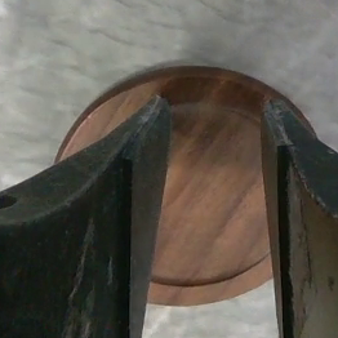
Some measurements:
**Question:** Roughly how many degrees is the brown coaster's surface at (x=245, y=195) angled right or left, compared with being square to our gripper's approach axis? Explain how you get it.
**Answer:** Normal (right, down, forward): (-0.03, 0.52, -0.85)
Fingers: (0.07, -0.90, 0.43)
Result: 5 deg right

